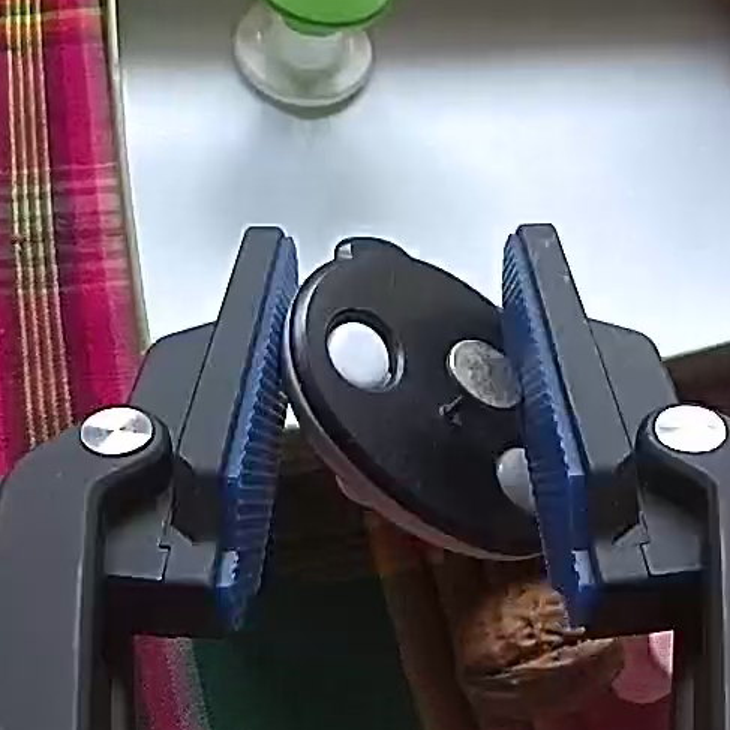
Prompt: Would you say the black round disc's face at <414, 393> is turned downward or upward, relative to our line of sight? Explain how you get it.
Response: Normal (right, down, forward): x=0.40, y=-0.40, z=-0.82
Result: upward

